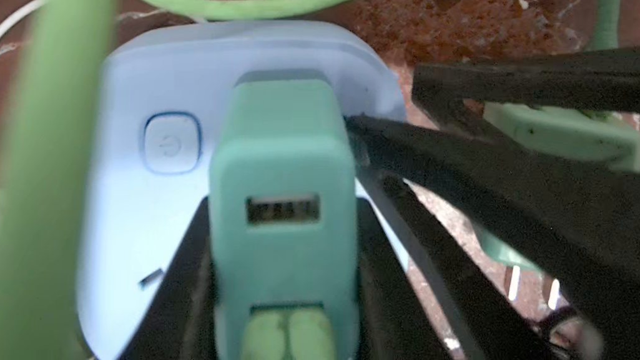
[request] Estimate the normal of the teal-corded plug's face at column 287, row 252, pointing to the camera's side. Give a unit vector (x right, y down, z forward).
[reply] [0.08, 0.42, -0.91]
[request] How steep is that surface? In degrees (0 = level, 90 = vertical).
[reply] 5 degrees.
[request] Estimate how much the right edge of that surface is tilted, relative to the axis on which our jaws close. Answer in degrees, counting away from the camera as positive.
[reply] 0
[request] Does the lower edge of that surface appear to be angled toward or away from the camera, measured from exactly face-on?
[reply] Away from the camera.
